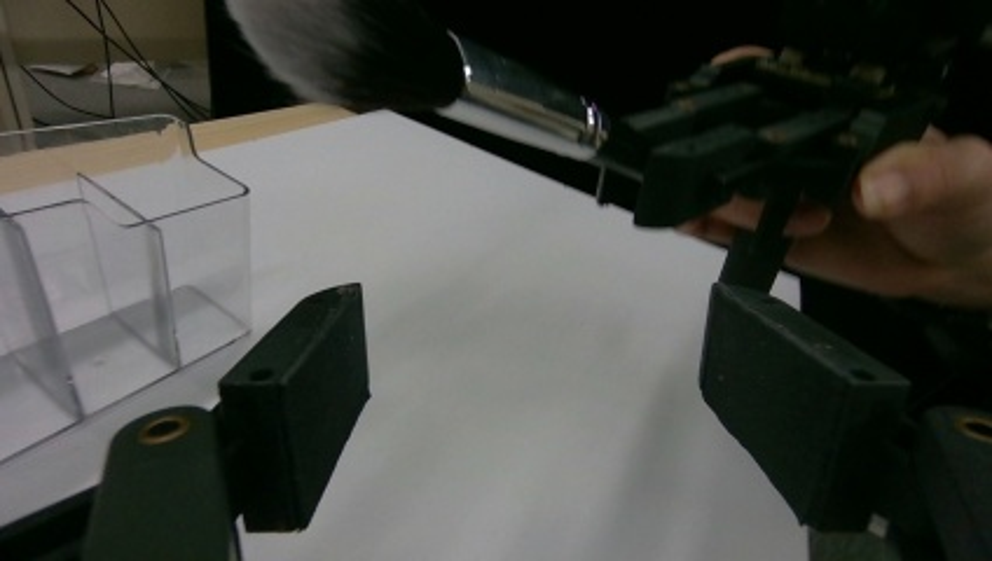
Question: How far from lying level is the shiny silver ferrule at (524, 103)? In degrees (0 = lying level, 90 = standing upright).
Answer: 16°.

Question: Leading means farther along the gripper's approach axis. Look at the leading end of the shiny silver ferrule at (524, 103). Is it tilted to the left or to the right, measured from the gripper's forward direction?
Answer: Right.

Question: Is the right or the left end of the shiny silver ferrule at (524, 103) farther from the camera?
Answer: Right.

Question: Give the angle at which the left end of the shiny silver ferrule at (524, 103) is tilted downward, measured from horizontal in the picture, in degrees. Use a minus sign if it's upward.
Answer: -24

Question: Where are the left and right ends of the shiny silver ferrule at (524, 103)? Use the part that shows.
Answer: (441, 66) and (605, 140)

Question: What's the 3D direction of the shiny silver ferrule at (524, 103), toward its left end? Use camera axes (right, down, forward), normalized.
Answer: (-0.62, 0.01, -0.79)

